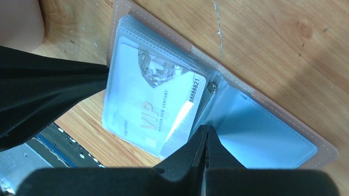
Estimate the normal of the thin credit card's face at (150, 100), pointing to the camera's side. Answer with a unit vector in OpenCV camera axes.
[-0.47, 0.48, -0.74]
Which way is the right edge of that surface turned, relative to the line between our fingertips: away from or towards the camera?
Towards
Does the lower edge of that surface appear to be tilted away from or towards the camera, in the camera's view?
Away
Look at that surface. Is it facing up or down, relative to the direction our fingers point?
Up
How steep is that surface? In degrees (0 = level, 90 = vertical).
6°
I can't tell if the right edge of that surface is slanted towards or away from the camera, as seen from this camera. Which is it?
Towards
